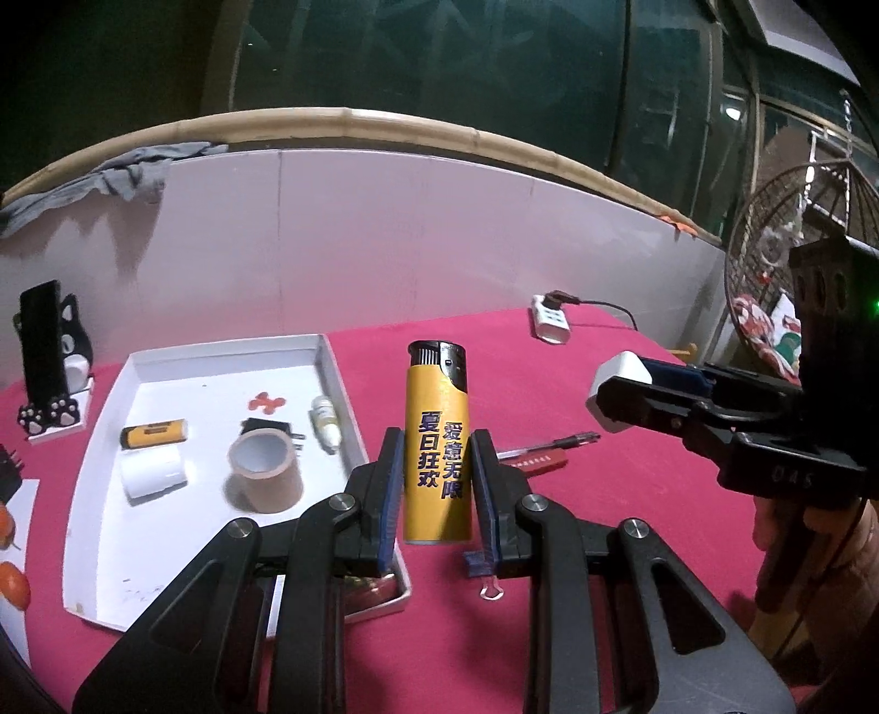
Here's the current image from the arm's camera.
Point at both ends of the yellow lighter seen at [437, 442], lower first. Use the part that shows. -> [438, 544] and [437, 340]
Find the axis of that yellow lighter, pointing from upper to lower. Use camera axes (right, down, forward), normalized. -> [0.01, 0.89, -0.46]
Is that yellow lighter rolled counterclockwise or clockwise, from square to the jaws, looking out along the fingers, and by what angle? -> 0°
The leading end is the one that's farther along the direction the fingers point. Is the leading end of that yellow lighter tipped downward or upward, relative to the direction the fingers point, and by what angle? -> upward by 48°
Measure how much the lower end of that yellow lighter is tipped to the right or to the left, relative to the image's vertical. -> 0°
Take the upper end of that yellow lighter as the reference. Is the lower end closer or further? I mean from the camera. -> closer
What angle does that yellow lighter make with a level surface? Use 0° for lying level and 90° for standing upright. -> 29°
